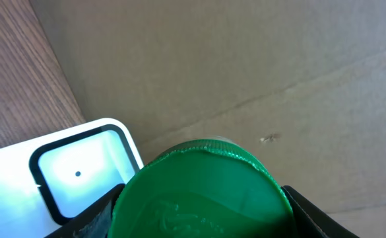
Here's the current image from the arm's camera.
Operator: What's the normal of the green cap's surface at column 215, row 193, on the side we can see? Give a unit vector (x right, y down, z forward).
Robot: x=-0.13, y=-0.07, z=-0.99
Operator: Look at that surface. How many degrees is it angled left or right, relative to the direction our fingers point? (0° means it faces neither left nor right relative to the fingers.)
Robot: 3° left
